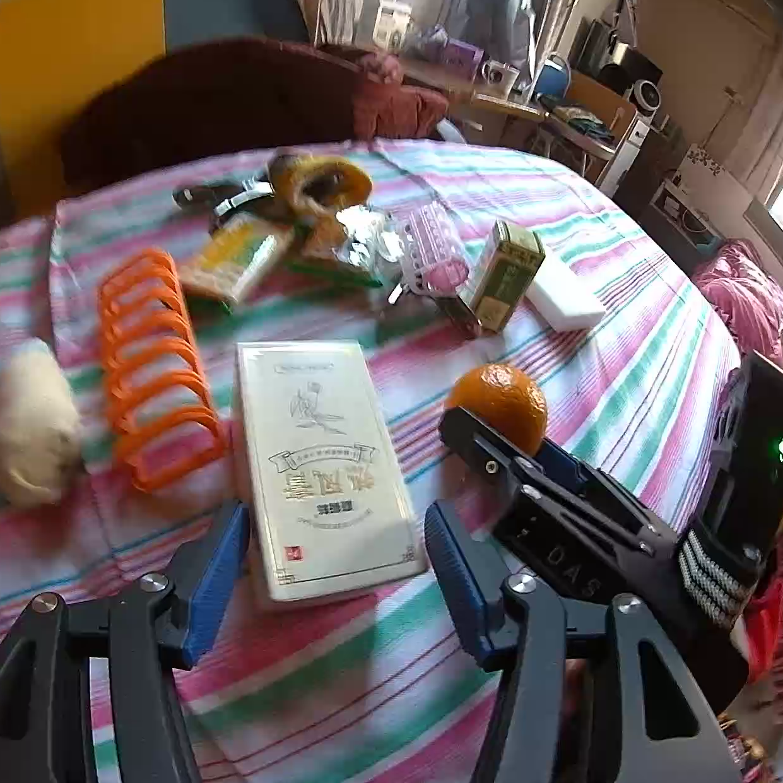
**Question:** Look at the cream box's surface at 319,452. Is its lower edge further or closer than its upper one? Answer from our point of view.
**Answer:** closer

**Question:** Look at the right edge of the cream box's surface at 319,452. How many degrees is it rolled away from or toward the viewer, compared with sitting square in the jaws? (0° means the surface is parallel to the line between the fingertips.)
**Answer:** 9° away

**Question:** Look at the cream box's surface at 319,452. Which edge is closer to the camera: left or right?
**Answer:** left

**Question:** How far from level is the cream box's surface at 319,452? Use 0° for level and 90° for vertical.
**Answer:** 1°

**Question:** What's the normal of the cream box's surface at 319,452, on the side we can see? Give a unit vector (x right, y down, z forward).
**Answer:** [0.29, -0.53, -0.80]

